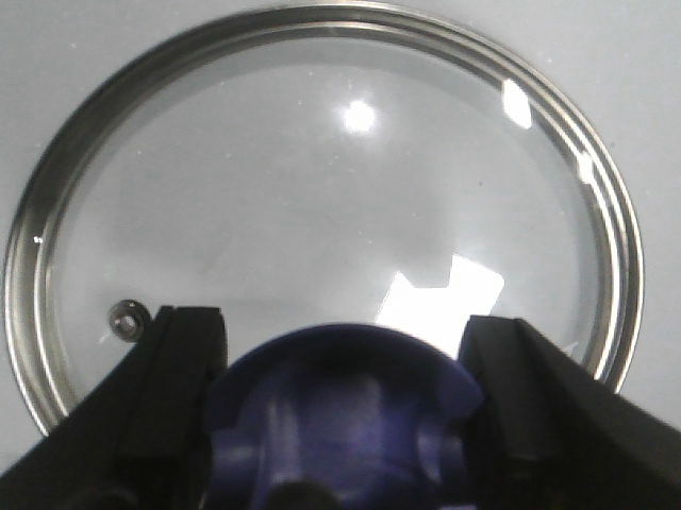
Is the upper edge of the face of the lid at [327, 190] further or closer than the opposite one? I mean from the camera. Closer.
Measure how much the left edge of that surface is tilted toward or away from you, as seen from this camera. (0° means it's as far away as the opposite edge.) 1° toward.
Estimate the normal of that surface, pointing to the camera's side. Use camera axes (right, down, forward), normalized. [0.05, 0.35, -0.94]
